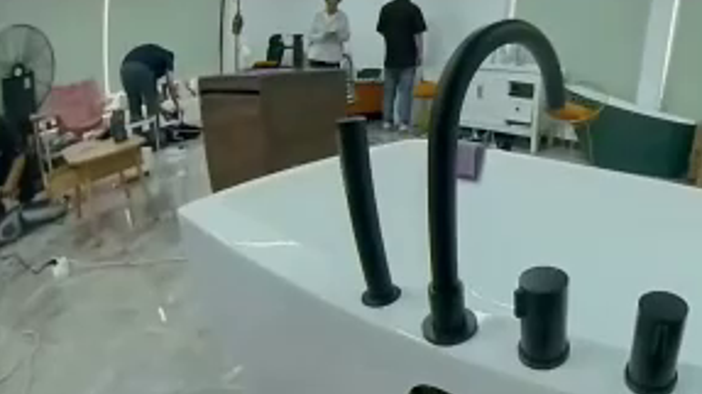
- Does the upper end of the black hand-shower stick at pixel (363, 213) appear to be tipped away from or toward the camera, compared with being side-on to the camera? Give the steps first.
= Ends: upper (351, 118); lower (384, 306)
Axis, lower to upper (right, down, forward): x=-0.16, y=-0.93, z=-0.33
Result: toward
